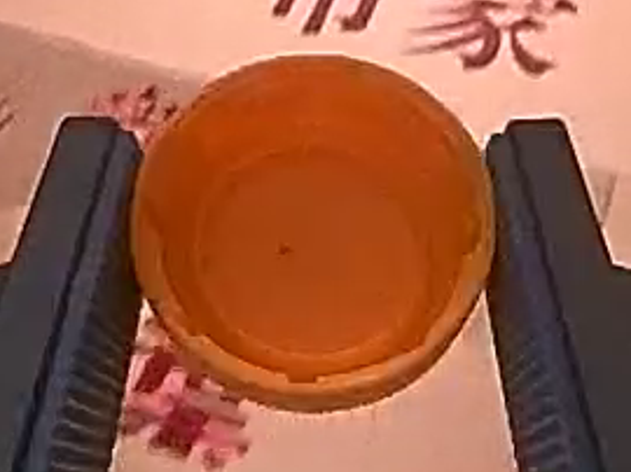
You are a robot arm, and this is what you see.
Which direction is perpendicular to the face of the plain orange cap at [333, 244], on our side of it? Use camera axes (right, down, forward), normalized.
(-0.07, -0.03, -1.00)

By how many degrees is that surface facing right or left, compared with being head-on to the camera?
Left by 3°

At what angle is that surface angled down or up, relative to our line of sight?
Up by 1°

